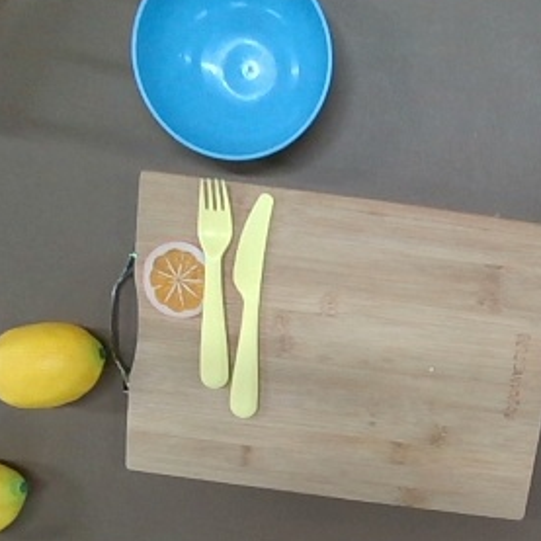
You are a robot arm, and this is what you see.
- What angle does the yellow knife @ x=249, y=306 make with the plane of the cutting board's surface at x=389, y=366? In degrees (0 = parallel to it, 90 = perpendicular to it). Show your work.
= Ends: upper x=255, y=192; lower x=244, y=417
Axis, lower to upper (right, down, forward): x=0.07, y=-0.99, z=-0.10
Other normal: x=-0.18, y=0.09, z=-0.98
Result: 0°.
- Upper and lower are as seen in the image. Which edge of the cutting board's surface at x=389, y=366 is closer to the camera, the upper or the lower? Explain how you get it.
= Normal (right, down, forward): x=-0.18, y=0.09, z=-0.98
Result: Upper.
